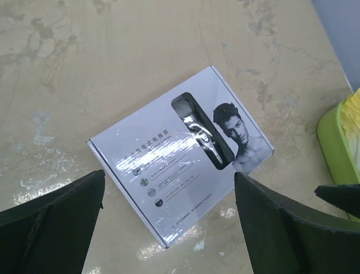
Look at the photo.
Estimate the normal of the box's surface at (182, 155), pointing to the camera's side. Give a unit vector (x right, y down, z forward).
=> (0.26, -0.21, -0.94)
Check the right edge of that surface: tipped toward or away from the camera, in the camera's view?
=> Away
